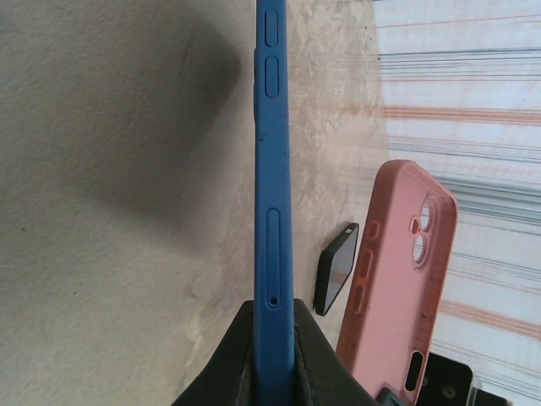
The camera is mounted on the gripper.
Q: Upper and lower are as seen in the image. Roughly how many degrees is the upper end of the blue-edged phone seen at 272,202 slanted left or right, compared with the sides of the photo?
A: 0 deg.
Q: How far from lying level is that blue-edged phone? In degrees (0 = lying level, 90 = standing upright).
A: 16 deg.
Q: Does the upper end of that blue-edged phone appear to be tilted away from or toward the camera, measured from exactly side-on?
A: Away.
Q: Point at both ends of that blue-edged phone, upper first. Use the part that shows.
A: 270,0 and 274,405
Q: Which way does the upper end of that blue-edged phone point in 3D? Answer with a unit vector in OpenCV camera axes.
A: x=-0.01, y=-0.97, z=0.23
